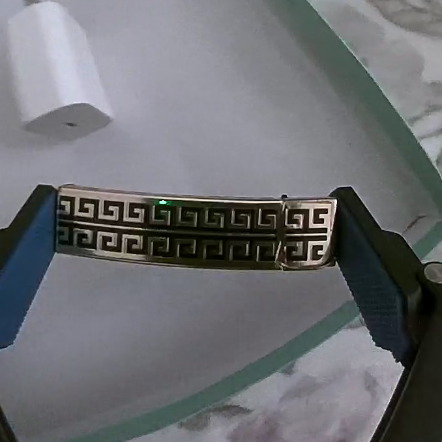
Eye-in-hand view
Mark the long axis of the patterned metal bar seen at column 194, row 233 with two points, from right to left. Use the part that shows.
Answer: column 336, row 237 and column 52, row 216
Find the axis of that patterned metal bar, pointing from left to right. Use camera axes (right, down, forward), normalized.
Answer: [1.00, 0.07, 0.02]
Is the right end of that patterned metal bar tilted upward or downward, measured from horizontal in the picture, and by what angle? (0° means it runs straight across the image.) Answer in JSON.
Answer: {"direction": "down", "degrees": 4}
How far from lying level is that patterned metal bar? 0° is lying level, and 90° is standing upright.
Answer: 3°
